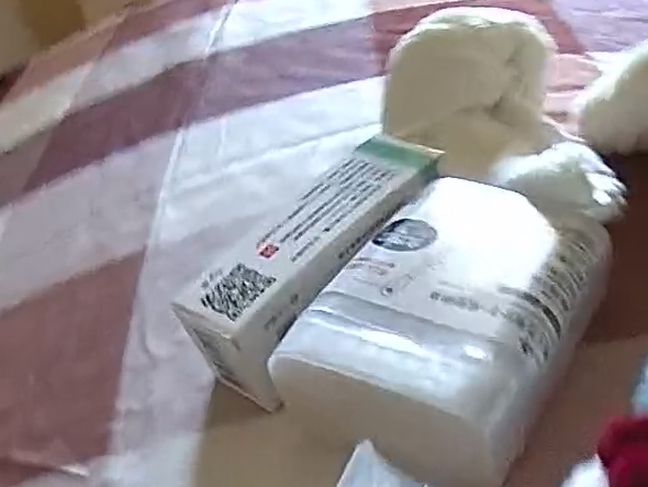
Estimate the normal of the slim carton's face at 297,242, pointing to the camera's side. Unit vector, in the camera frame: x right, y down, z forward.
[-0.24, -0.74, -0.63]

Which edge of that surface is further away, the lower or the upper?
Upper

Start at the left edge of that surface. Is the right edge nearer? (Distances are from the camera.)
Yes

